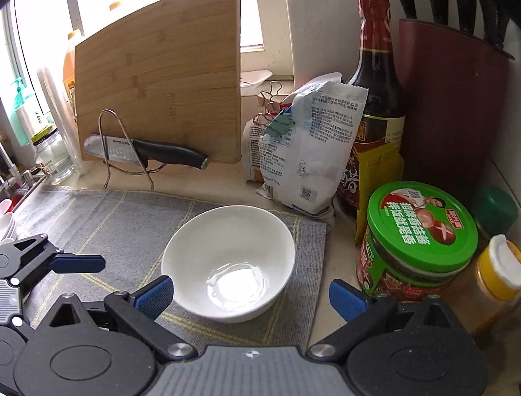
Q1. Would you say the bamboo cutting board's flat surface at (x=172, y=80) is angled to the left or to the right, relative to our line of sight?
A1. to the left

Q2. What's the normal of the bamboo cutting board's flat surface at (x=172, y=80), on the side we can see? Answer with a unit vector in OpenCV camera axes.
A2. (-0.31, 0.34, -0.89)

